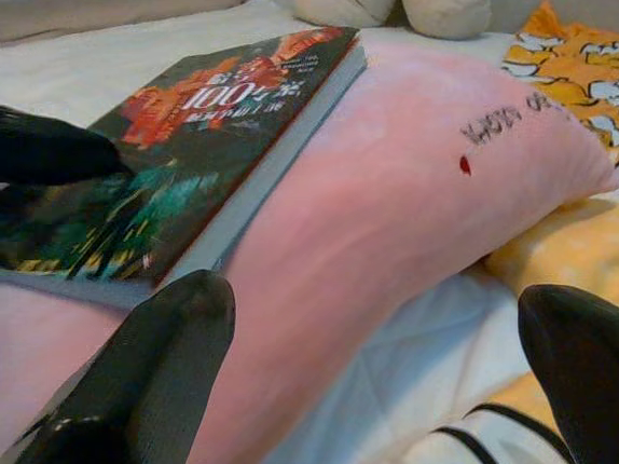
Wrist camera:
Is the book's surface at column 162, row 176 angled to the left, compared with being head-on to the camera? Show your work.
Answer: Normal (right, down, forward): x=-0.33, y=-0.72, z=-0.61
Result: Yep
